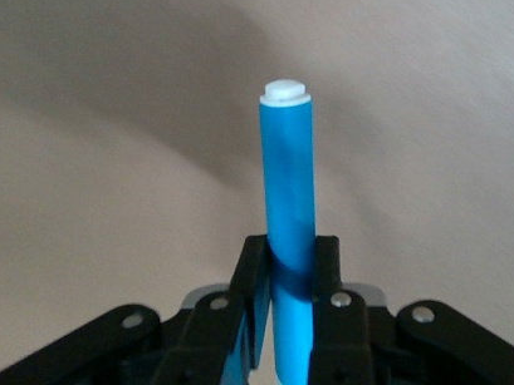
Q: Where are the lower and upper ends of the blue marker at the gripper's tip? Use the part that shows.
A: column 297, row 384 and column 284, row 80
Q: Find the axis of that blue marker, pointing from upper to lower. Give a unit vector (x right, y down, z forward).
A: x=0.06, y=0.92, z=0.38
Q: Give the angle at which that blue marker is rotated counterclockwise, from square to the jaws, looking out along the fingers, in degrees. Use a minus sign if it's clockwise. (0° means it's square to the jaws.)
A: 1
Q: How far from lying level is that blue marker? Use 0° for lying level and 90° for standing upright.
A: 9°.
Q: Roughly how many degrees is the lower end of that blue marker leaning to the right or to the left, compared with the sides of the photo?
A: 2° right.
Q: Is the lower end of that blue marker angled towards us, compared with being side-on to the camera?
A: No.
